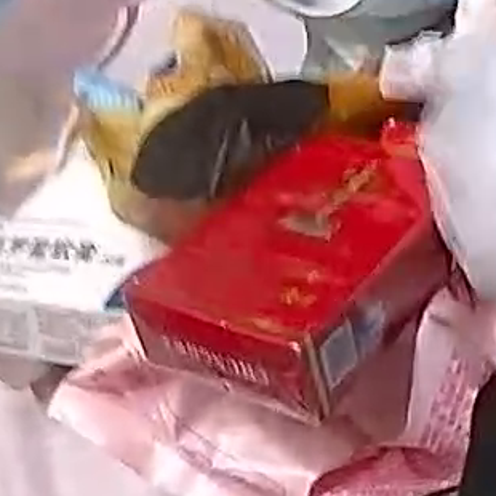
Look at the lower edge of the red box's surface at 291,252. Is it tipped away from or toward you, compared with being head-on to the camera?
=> toward me
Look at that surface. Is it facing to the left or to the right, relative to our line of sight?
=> to the left
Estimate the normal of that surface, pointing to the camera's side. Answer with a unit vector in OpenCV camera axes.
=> (-0.18, -0.73, -0.66)
